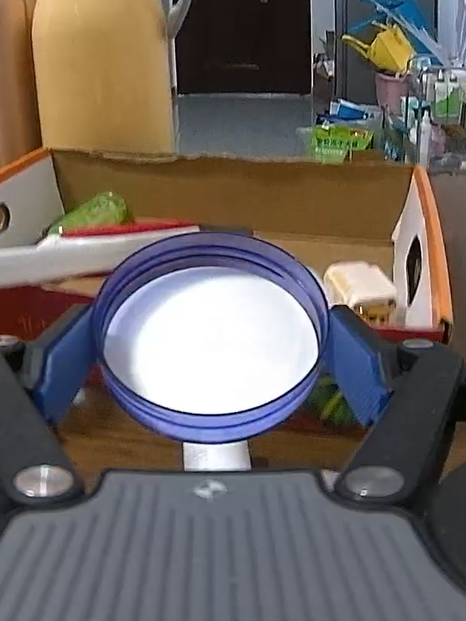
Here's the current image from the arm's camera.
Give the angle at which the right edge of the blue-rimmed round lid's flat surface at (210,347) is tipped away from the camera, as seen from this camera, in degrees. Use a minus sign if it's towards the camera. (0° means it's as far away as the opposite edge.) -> 3
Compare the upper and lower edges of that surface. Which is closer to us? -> Lower
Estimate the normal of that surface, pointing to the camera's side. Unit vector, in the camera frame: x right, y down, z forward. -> x=0.07, y=-0.62, z=-0.78
